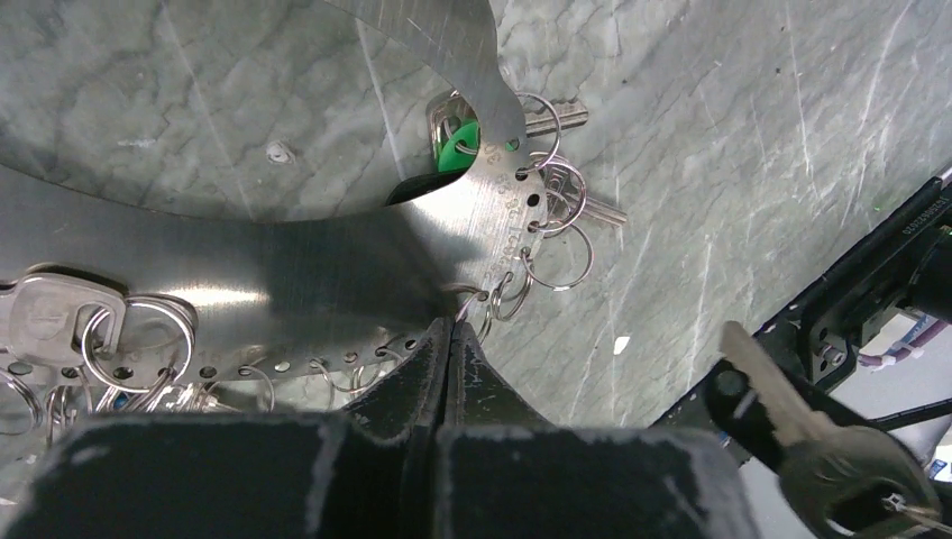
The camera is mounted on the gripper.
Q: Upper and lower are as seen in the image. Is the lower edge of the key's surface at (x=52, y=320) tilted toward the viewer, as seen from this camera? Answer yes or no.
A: no
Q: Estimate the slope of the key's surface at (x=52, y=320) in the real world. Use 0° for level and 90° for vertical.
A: 3 degrees
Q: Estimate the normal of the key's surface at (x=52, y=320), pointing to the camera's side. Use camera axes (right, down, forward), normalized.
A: (0.41, 0.48, -0.78)
